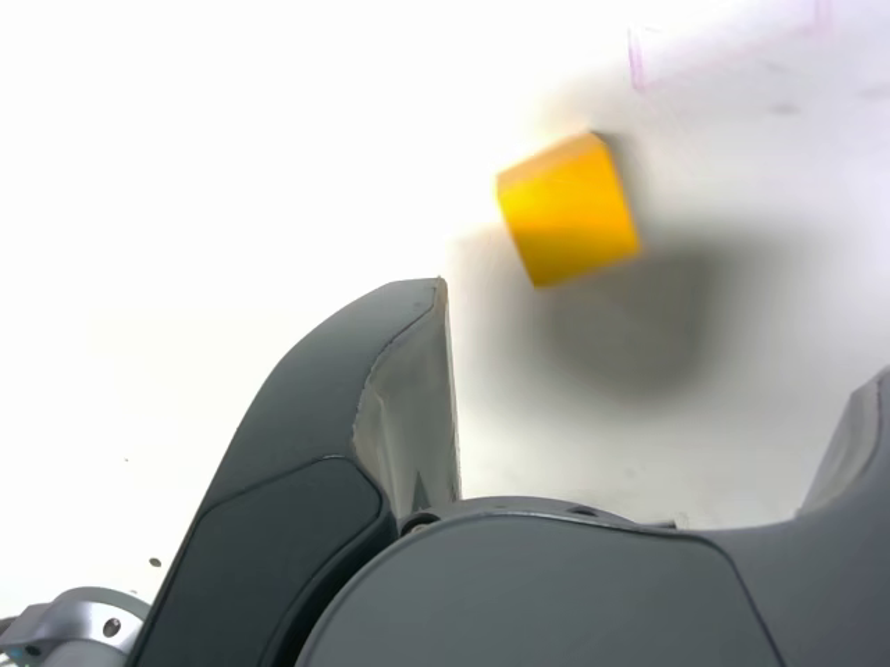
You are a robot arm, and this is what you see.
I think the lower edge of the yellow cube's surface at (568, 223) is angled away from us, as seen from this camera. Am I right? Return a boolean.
True
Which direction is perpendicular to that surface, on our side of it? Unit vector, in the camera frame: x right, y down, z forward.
(-0.11, 0.44, -0.89)
